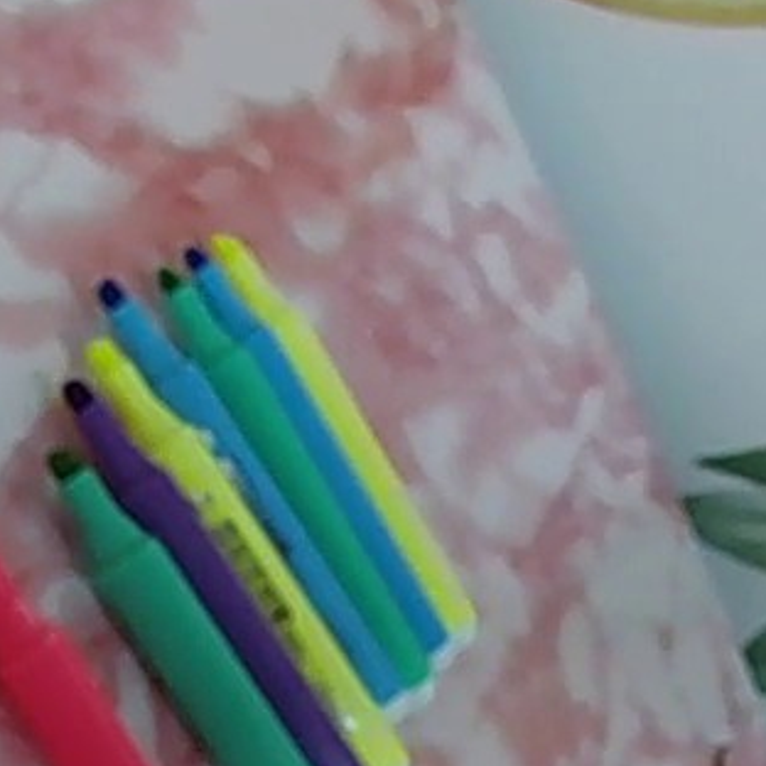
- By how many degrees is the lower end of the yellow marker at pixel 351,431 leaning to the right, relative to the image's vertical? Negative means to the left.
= 31
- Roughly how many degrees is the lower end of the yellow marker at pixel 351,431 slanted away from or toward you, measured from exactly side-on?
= Away from me by 6°
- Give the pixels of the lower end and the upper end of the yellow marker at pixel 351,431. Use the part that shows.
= 474,636 and 228,229
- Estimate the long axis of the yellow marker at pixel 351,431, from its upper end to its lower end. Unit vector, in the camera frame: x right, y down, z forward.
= (0.51, 0.86, 0.09)
